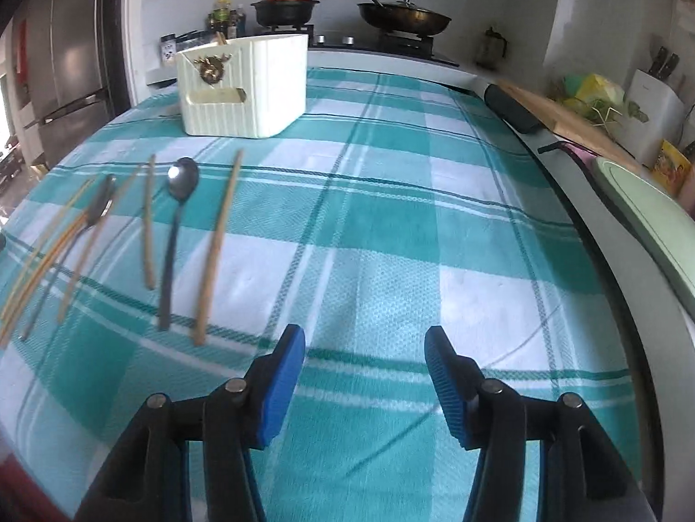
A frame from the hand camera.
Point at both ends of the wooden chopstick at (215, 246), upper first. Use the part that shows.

(243, 149) and (199, 346)

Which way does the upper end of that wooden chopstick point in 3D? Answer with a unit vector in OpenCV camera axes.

(-0.15, -0.75, 0.64)

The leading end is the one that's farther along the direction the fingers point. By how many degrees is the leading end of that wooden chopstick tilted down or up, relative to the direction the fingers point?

up by 34°

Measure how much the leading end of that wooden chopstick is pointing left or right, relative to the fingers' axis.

left by 13°

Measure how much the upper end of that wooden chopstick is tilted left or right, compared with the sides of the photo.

right by 13°

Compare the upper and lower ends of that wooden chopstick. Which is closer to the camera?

lower

